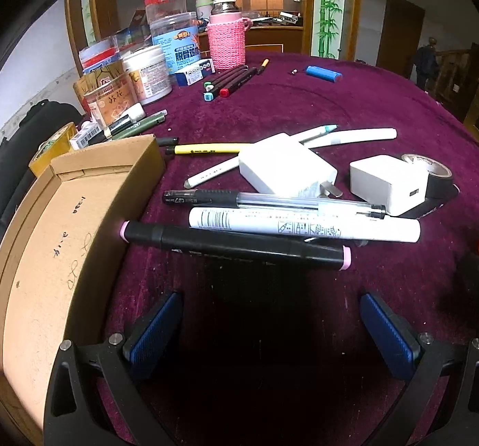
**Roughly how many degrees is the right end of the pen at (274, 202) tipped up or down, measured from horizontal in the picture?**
5 degrees down

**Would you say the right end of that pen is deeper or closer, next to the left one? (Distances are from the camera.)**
closer

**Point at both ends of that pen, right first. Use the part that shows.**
(385, 214) and (162, 196)

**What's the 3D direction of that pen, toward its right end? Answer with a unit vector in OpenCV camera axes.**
(0.94, 0.09, -0.32)

